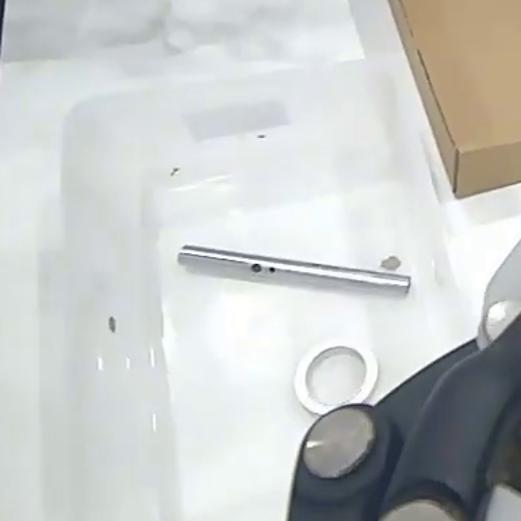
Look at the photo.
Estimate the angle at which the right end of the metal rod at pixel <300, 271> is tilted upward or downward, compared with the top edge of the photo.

7° down

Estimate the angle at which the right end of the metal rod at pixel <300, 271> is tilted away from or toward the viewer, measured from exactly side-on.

17° toward

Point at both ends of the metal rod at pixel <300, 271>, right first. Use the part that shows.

<411, 284> and <176, 257>

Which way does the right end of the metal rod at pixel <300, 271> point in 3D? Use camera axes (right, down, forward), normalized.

[0.93, 0.19, -0.33]

